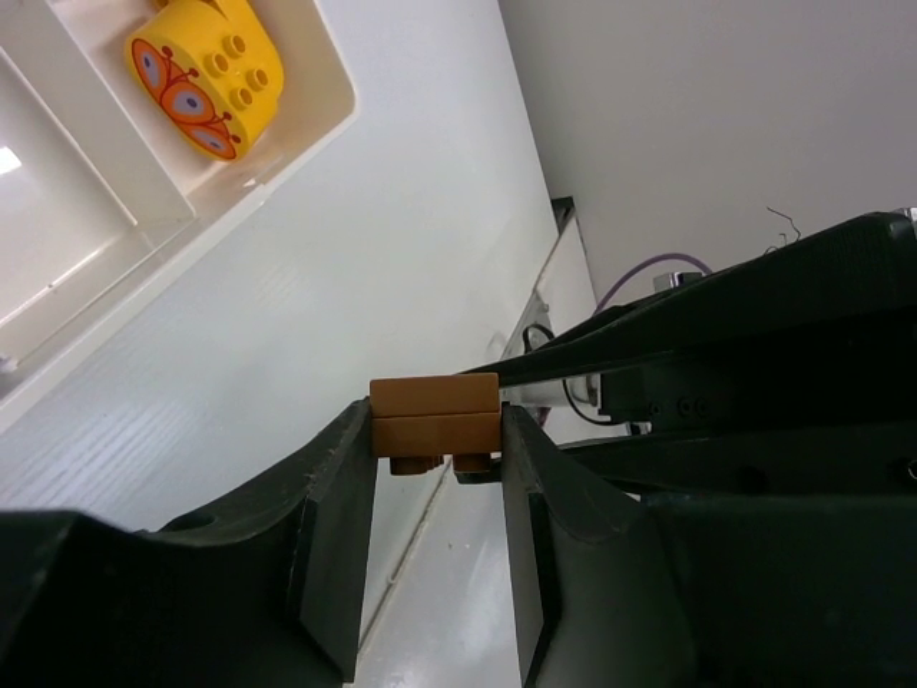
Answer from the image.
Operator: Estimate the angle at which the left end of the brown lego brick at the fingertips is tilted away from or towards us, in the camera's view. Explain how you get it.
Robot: Ends: left <370, 400>; right <498, 392>
Axis, right to left (right, down, forward): (-1.00, 0.07, 0.02)
Result: 4° away from us.
